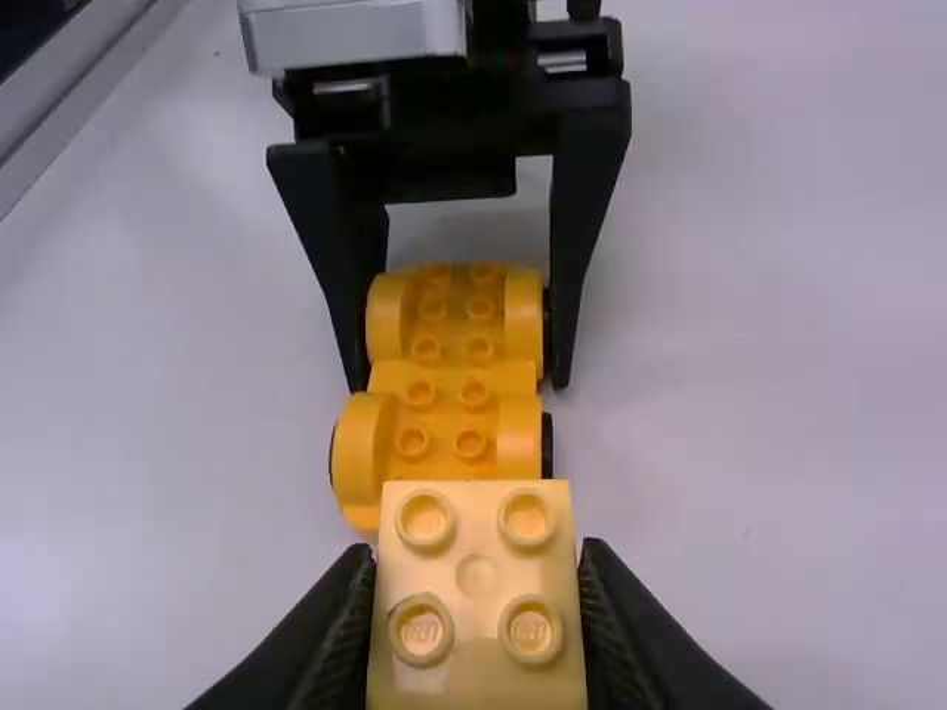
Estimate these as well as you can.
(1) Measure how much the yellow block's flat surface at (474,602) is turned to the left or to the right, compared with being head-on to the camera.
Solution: Left by 1°
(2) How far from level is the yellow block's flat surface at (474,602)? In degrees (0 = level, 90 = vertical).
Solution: 7°
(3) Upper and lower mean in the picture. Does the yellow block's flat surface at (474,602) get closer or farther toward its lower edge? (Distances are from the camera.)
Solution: Closer
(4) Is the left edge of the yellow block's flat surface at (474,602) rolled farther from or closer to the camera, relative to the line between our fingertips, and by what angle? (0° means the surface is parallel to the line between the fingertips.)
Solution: 0°
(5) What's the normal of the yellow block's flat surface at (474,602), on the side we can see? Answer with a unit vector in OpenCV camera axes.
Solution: [-0.02, -0.53, -0.85]
